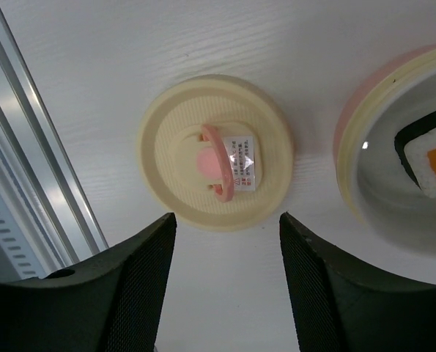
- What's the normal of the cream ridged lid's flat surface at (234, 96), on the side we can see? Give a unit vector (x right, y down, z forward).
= [-0.27, 0.41, -0.87]
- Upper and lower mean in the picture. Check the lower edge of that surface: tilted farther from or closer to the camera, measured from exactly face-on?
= Farther from the camera
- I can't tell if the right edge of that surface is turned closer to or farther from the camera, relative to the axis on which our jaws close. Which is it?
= Closer to the camera
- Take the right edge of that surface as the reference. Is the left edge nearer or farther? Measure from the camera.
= Farther
